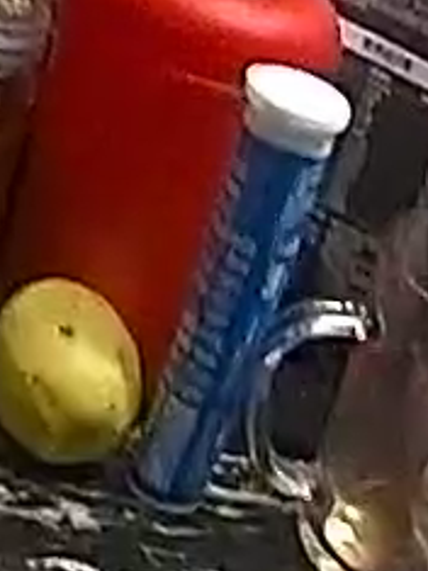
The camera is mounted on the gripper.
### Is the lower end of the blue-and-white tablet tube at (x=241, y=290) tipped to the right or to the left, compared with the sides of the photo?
Left.

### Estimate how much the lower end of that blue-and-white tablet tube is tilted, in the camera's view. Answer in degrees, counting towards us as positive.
-26

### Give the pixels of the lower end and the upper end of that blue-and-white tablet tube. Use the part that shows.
(x=165, y=506) and (x=304, y=69)

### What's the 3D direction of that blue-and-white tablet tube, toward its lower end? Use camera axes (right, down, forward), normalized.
x=-0.29, y=0.85, z=0.43

